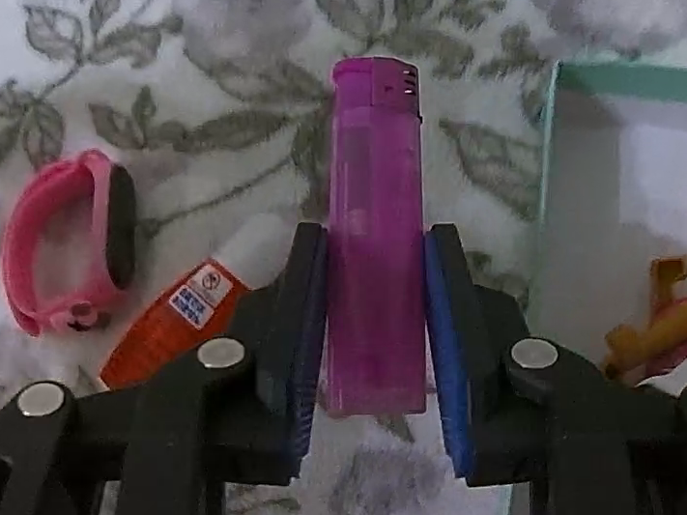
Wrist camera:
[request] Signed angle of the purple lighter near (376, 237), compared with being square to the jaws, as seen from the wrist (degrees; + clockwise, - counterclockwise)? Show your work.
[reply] Ends: upper (377, 56); lower (373, 417)
Axis, lower to upper (right, down, forward): (0.03, -0.99, 0.15)
Fingers: (0.04, -0.52, 0.85)
Result: 1
